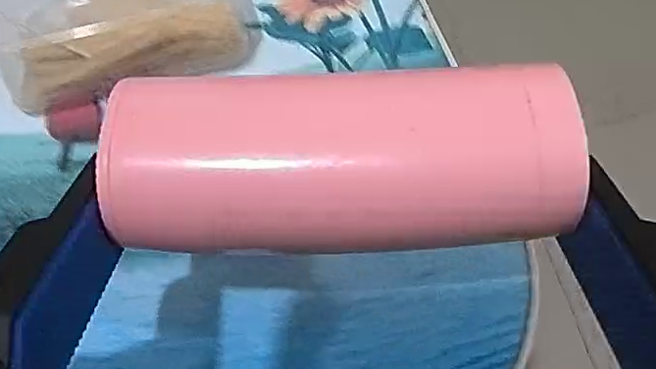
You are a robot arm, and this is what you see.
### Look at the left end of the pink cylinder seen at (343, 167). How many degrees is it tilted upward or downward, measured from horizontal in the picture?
Downward by 2°

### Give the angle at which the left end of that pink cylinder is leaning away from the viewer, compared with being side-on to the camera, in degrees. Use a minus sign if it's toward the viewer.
0

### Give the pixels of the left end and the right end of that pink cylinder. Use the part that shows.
(97, 164) and (588, 150)

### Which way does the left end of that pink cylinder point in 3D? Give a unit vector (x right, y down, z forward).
[-1.00, 0.03, 0.03]

